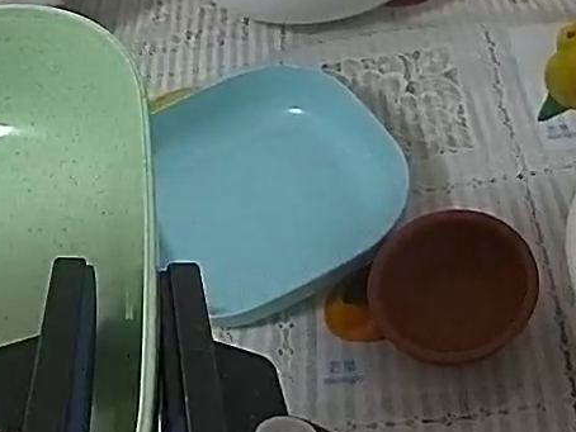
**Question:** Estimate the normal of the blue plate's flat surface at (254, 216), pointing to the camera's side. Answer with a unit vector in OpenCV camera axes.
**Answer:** (-0.18, -0.57, -0.80)

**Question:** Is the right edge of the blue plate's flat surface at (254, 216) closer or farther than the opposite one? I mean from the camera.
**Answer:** closer

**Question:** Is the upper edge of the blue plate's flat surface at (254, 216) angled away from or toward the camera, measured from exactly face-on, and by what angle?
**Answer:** away from the camera by 36°

